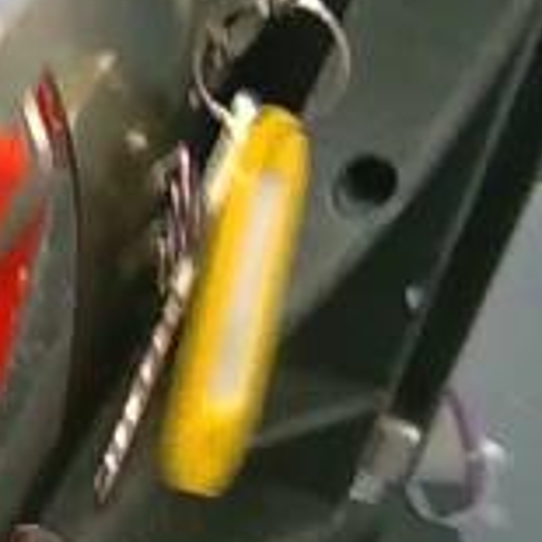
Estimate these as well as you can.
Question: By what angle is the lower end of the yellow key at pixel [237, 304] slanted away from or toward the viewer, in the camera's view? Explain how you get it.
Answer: Ends: lower [193, 493]; upper [281, 110]
Axis, upper to lower (right, down, forward): (-0.20, 0.98, -0.08)
Result: Toward the viewer by 3°.

